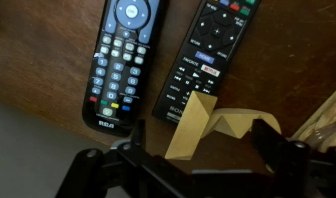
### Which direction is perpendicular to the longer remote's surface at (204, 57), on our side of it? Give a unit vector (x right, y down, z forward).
(0.00, 0.25, -0.97)

